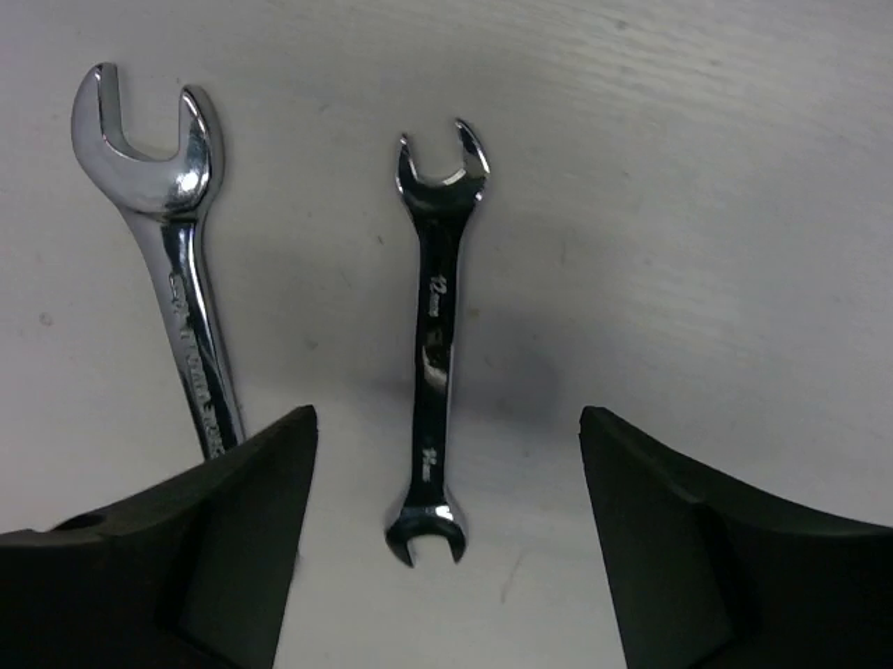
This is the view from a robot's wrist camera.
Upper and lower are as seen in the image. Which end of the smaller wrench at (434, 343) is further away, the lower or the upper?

the lower end

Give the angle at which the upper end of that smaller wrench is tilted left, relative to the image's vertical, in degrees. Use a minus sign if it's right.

-3

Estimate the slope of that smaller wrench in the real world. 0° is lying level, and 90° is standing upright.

0°

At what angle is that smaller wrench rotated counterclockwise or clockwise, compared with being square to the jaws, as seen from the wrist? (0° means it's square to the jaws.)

4° clockwise

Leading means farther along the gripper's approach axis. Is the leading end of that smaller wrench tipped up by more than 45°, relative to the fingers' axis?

yes

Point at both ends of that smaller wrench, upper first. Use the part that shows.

(444, 120) and (423, 567)

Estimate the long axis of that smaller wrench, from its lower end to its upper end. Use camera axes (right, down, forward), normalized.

[0.05, -0.91, -0.40]

